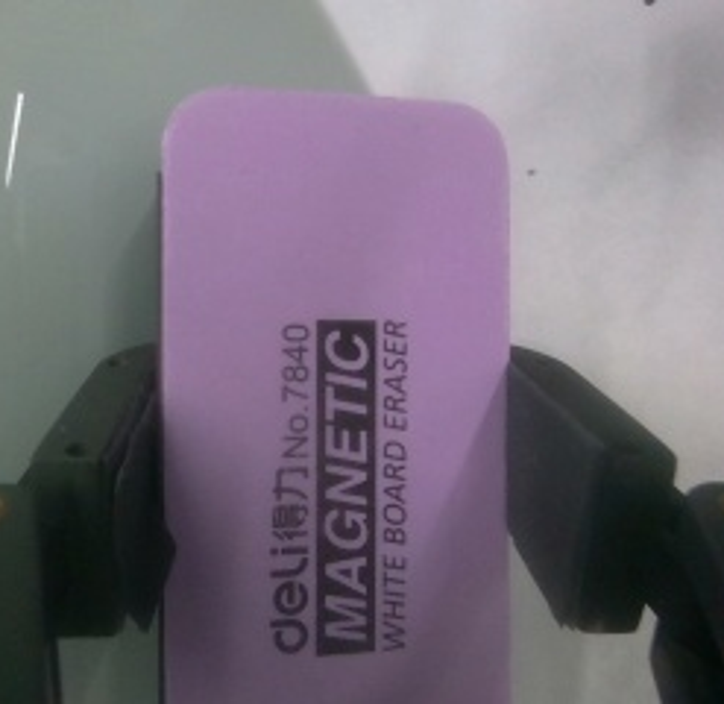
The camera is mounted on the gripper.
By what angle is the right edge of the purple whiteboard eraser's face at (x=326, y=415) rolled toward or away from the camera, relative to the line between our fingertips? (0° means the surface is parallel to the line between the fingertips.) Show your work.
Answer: Normal (right, down, forward): [0.27, -0.07, -0.96]
Line between the fingertips: [0.99, 0.00, 0.15]
Result: Away by 7 degrees
